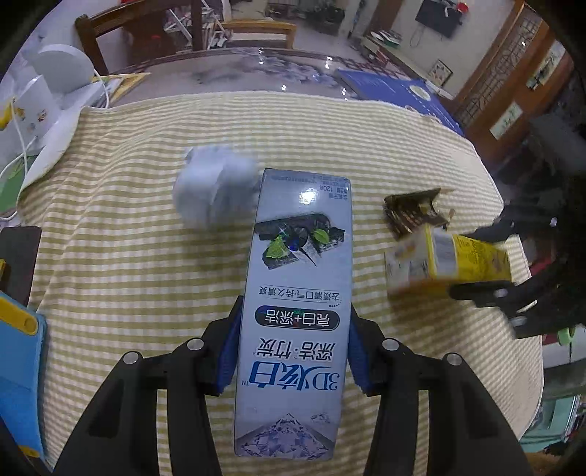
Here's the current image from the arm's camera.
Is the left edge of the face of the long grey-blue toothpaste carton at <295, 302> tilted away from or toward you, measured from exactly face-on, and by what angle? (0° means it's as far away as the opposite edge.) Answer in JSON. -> {"direction": "toward", "degrees": 4}
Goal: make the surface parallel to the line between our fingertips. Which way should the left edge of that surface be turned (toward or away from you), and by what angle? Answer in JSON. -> {"turn": "away", "degrees": 3}
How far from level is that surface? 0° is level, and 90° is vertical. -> 7 deg
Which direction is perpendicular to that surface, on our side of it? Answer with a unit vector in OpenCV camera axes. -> [0.07, -0.37, -0.93]
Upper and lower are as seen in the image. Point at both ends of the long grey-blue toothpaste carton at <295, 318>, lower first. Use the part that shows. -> <281, 462> and <306, 170>
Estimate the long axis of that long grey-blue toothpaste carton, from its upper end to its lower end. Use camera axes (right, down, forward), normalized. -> [-0.09, 0.92, -0.39]
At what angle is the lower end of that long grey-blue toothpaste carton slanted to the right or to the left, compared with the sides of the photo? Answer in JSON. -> {"direction": "left", "degrees": 5}
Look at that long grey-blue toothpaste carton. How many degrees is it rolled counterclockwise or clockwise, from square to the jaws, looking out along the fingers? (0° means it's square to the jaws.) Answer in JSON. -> {"direction": "CW", "degrees": 6}
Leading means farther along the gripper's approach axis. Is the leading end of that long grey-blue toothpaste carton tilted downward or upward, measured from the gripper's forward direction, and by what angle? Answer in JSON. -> {"direction": "up", "degrees": 54}
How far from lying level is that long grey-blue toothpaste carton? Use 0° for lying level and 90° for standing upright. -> 4 deg
